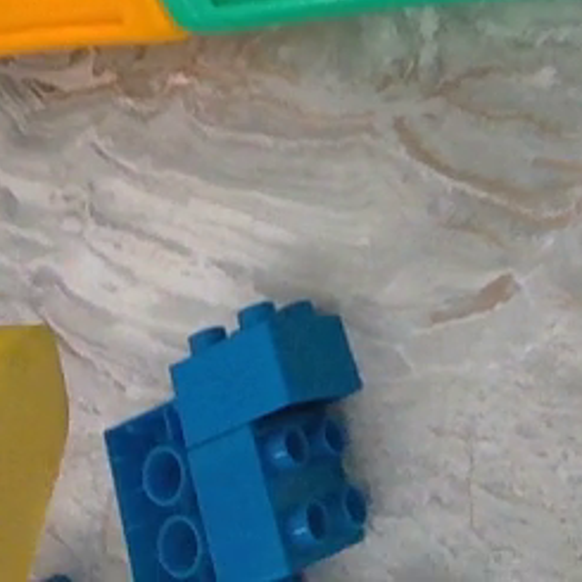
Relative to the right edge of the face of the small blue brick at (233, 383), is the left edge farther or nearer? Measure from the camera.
Farther.
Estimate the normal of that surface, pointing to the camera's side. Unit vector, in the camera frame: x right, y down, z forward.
[-0.54, -0.04, -0.84]
